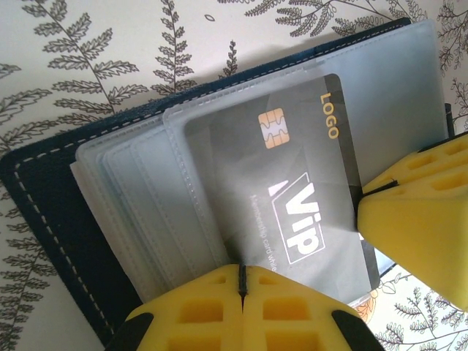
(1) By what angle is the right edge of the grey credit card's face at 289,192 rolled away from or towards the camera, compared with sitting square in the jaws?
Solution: Away by 21°.
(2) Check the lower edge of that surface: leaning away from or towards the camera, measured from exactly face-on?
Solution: Away.
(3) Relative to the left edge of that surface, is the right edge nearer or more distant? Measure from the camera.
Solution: More distant.
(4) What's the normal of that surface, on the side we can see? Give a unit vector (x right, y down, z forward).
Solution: (0.34, 0.14, -0.93)
